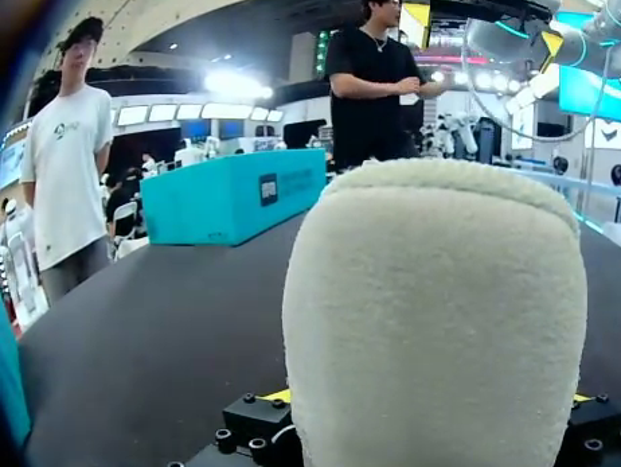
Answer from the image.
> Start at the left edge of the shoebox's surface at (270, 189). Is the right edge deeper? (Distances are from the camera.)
Yes
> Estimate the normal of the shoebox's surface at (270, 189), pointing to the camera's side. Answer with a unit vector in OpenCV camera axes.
(0.88, 0.02, -0.47)
